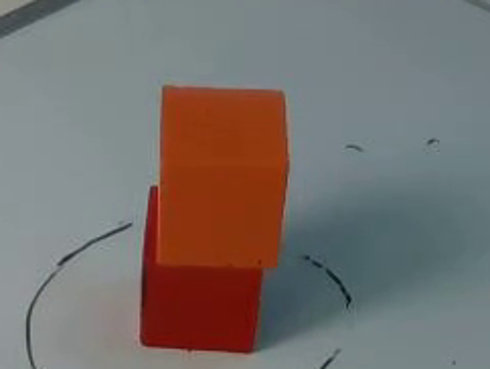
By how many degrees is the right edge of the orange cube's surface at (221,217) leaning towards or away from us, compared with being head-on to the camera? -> 0 degrees
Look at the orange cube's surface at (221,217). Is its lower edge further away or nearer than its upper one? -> Further away
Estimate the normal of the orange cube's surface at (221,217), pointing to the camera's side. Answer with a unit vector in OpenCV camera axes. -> (0.02, 0.55, -0.84)
